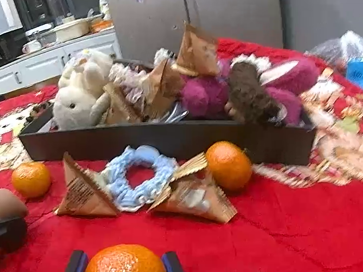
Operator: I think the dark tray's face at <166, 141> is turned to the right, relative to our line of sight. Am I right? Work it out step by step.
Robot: Normal (right, down, forward): (-0.15, 0.51, -0.84)
Result: no
